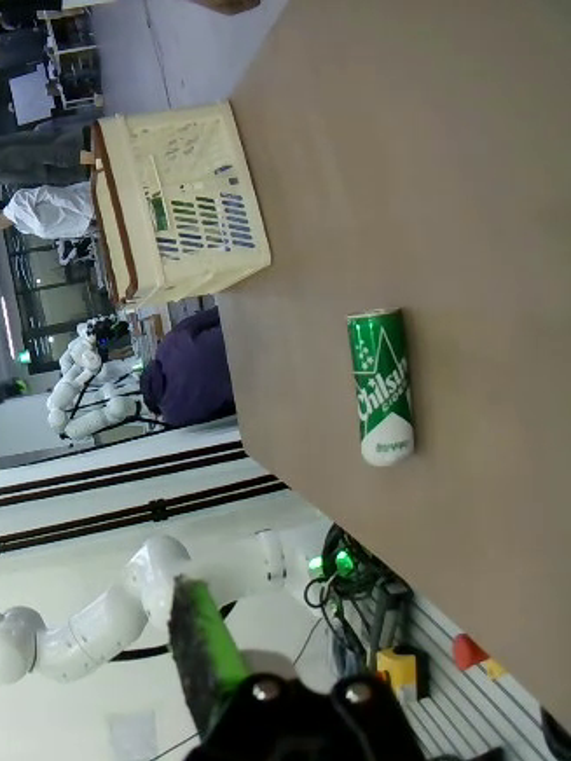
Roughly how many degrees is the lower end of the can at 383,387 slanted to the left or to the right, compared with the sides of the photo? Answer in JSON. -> {"direction": "right", "degrees": 5}
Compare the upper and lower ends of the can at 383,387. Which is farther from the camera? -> The lower end.
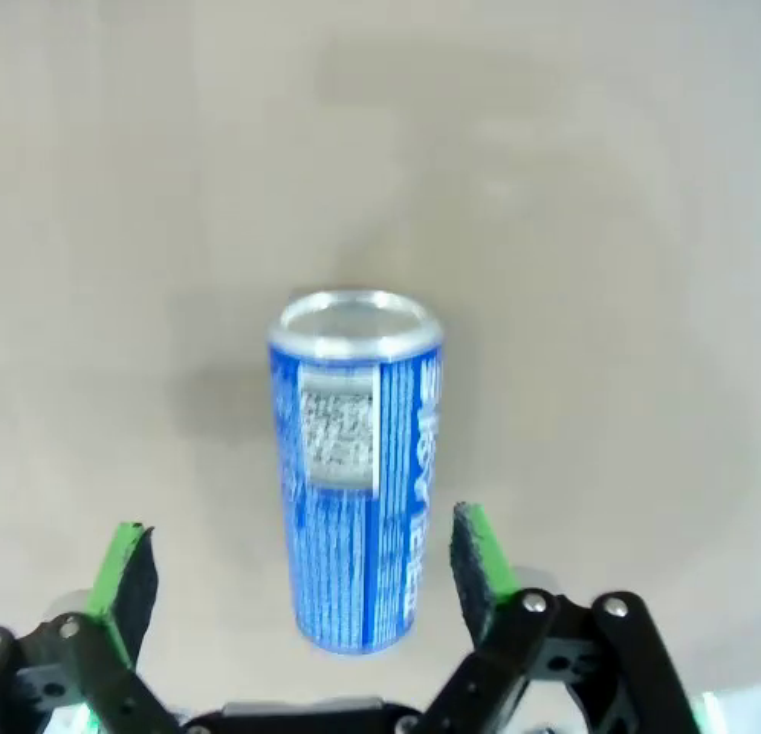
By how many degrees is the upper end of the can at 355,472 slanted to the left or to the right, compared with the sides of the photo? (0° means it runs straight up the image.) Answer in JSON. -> {"direction": "left", "degrees": 1}
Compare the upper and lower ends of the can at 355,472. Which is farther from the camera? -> The lower end.
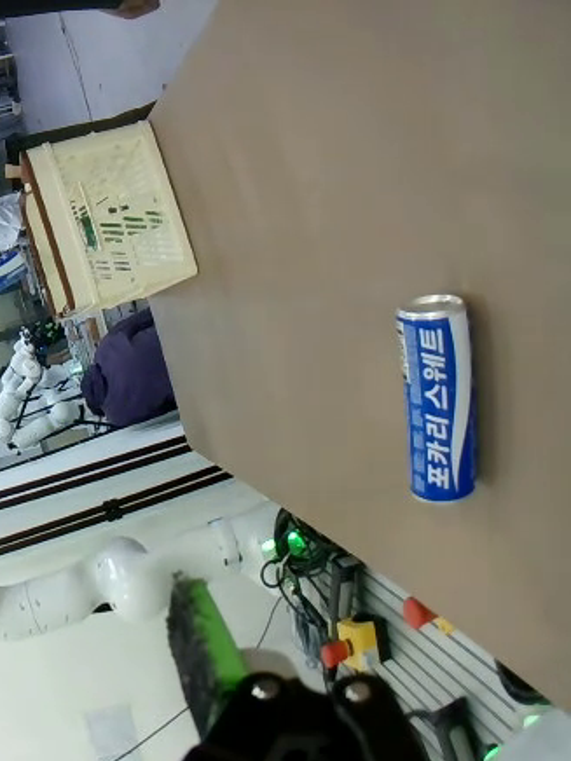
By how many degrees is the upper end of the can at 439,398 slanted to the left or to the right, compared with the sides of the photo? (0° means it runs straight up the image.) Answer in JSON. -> {"direction": "left", "degrees": 6}
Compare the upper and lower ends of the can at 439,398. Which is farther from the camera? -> The lower end.
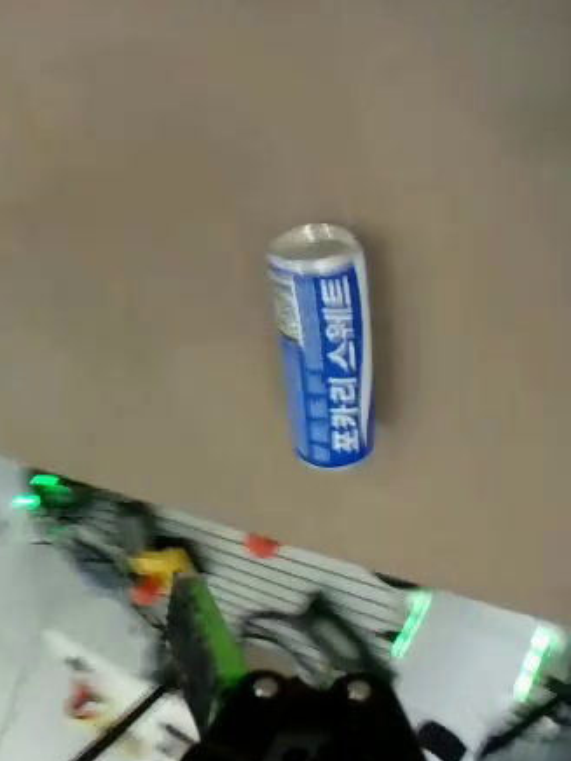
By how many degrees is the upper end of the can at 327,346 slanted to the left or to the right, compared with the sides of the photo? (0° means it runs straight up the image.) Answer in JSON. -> {"direction": "left", "degrees": 6}
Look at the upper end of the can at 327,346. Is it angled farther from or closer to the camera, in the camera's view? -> Closer.
